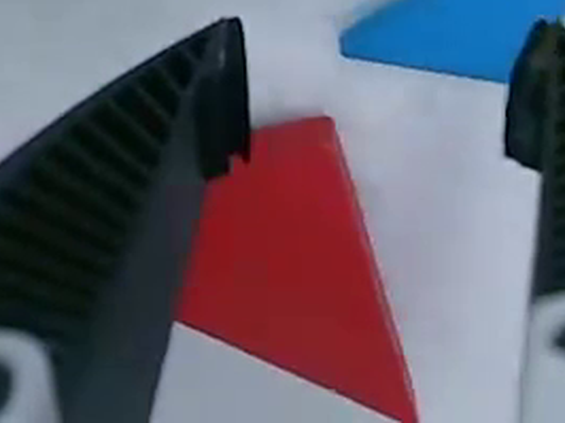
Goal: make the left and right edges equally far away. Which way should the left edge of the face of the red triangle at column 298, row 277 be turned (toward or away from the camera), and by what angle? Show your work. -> Normal (right, down, forward): [-0.05, 0.62, -0.79]
Result: Turn it 3° toward the camera.
